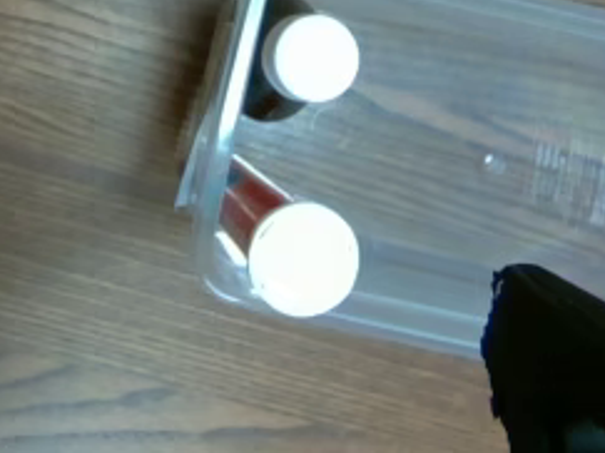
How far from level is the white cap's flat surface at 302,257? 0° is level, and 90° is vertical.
3 degrees
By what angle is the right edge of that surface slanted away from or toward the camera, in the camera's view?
15 degrees away from the camera
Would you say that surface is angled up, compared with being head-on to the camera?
no
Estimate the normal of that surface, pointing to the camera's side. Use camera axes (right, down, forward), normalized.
(0.25, 0.22, -0.94)
